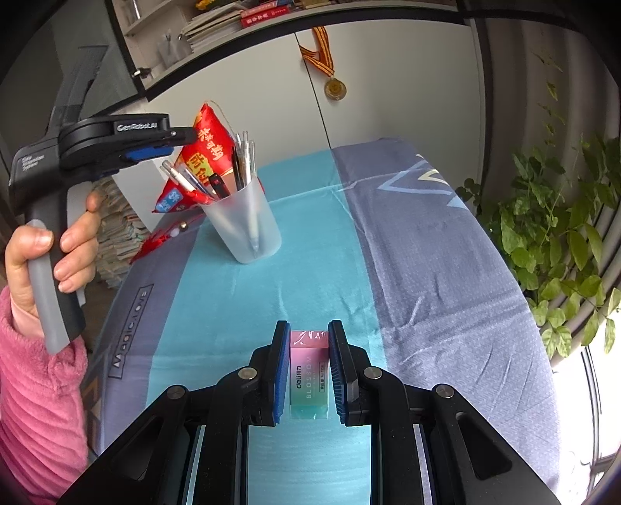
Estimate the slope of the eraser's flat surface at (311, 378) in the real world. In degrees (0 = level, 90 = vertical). 35 degrees
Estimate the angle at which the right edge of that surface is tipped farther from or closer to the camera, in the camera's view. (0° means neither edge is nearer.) Farther by 4 degrees
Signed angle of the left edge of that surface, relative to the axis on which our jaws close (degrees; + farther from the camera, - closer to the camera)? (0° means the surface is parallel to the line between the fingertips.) -3
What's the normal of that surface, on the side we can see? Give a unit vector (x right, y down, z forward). x=0.07, y=-0.26, z=-0.96
